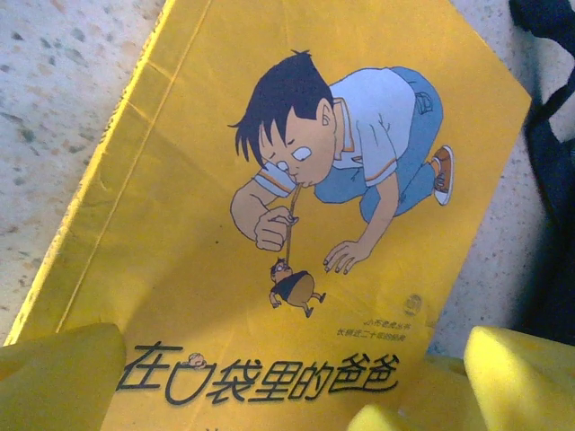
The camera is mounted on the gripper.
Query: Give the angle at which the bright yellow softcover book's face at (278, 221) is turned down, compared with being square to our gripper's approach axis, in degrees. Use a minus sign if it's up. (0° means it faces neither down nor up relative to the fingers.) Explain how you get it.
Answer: Normal (right, down, forward): (0.47, 0.17, -0.87)
Fingers: (0.02, -0.46, 0.89)
Result: -16
